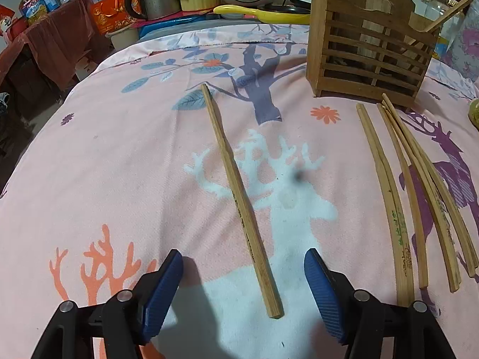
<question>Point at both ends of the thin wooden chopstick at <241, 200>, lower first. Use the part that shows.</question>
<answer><278, 318> and <205, 83></answer>
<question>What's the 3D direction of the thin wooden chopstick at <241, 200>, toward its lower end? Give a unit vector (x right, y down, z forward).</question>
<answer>(0.26, 0.78, -0.57)</answer>
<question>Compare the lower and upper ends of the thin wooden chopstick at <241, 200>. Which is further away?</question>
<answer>The upper end</answer>
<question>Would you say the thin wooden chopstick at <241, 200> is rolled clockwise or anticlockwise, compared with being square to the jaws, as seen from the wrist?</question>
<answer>Anticlockwise</answer>
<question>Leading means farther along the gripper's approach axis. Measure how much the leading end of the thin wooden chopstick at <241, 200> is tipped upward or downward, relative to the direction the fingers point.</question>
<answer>44 degrees upward</answer>
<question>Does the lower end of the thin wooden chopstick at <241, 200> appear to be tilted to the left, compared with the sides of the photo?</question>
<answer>No</answer>
